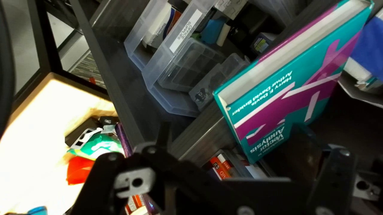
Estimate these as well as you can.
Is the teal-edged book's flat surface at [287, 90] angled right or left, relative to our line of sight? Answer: Right.
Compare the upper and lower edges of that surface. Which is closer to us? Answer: The upper edge.
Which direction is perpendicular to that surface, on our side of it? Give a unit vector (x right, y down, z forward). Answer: x=0.49, y=0.69, z=-0.53
